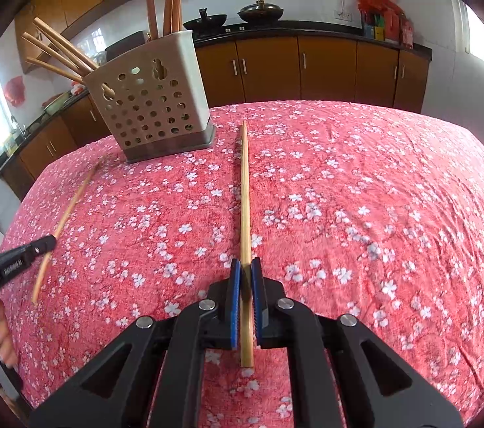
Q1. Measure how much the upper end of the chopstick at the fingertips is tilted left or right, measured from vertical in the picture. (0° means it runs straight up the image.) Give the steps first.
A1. Ends: upper (244, 120); lower (247, 366)
Result: 1° left.

